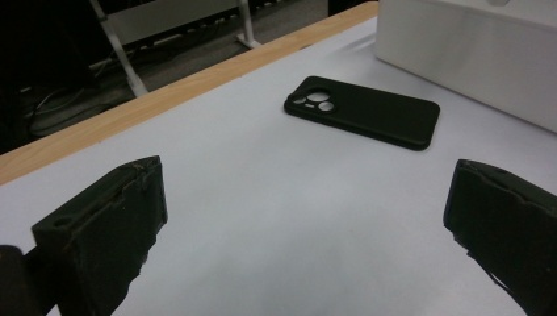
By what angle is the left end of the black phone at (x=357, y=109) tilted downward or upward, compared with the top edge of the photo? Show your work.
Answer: Ends: left (x=287, y=91); right (x=434, y=129)
Result: 15° upward
